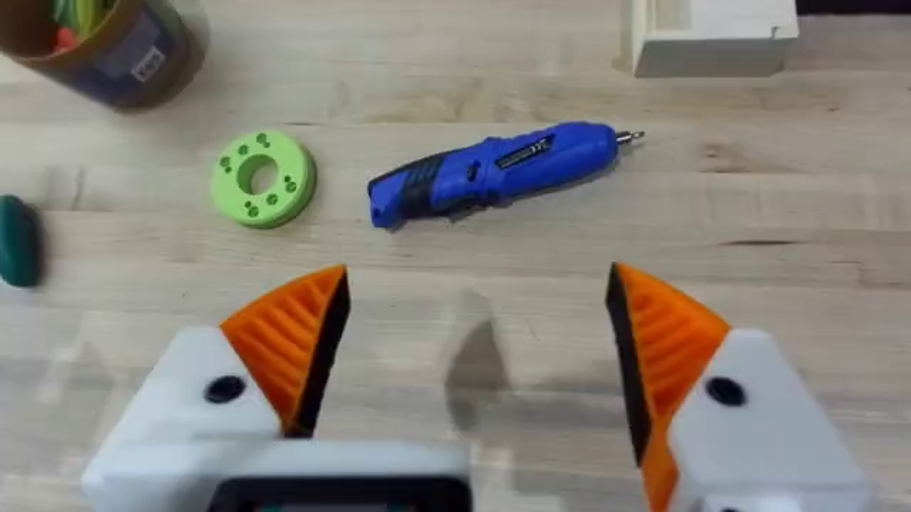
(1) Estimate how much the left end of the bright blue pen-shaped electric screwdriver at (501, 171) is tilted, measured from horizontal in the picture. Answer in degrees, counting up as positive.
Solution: -14
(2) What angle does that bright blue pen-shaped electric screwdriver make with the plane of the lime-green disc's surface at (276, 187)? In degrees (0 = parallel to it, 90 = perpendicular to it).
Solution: 2 degrees
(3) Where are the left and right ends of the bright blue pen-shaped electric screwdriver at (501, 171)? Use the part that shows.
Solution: (367, 205) and (644, 134)
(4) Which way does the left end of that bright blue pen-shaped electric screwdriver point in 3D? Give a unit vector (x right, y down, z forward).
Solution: (-0.96, 0.23, 0.13)
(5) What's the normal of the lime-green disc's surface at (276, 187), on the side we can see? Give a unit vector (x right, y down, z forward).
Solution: (-0.14, -0.24, -0.96)
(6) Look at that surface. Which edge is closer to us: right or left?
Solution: the right edge
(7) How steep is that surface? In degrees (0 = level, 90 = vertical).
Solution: 1 degree
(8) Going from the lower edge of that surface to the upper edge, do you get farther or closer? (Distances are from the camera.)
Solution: farther
